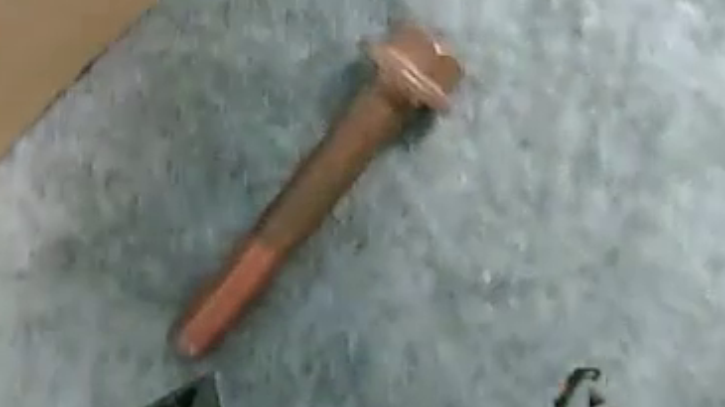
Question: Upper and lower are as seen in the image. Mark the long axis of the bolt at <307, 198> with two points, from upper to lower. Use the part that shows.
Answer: <440, 38> and <178, 351>

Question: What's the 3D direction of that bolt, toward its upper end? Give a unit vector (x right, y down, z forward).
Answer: (0.64, -0.75, -0.14)

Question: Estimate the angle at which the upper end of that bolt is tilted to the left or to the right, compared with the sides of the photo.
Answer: right by 40 degrees

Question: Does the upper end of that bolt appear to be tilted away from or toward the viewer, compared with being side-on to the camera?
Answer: toward

